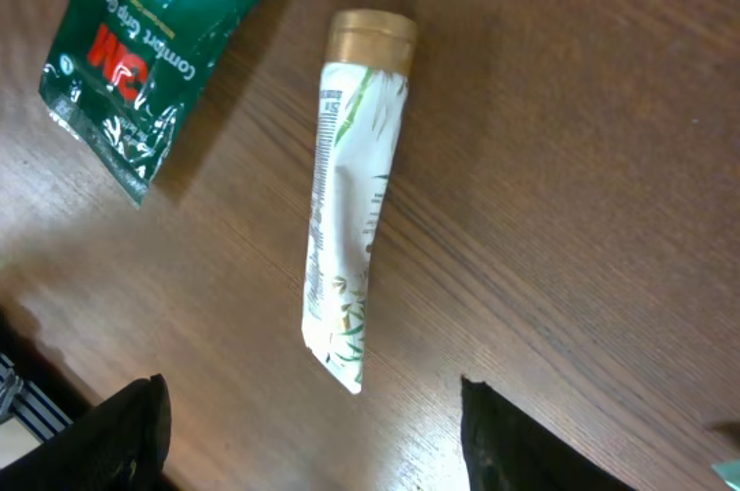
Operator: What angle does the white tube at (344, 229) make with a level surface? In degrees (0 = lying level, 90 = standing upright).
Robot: 1 degree
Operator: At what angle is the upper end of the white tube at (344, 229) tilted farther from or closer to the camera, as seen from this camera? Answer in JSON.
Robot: {"direction": "closer", "degrees": 13}
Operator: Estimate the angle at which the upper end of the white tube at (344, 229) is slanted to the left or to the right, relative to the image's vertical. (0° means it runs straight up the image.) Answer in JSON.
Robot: {"direction": "right", "degrees": 8}
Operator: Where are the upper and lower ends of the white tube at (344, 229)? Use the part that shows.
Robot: (367, 65) and (322, 388)
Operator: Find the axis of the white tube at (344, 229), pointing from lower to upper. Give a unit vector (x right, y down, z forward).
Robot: [0.15, -0.96, -0.23]
